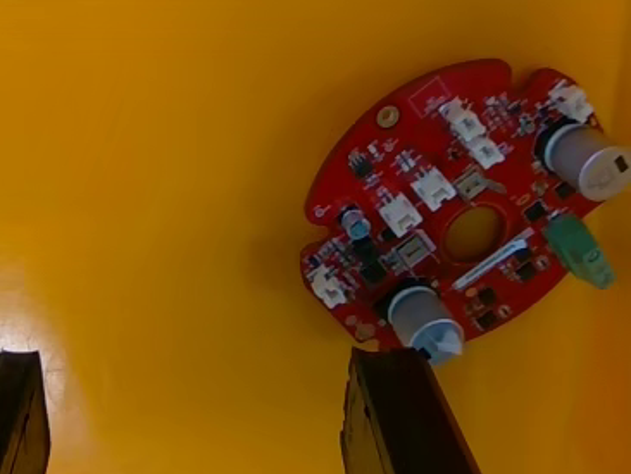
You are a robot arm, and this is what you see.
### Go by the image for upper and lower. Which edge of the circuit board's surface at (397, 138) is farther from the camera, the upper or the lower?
Lower

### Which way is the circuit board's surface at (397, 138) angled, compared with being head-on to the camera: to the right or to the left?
Right

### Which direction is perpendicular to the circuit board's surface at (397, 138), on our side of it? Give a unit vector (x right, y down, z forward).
(0.30, 0.56, -0.77)

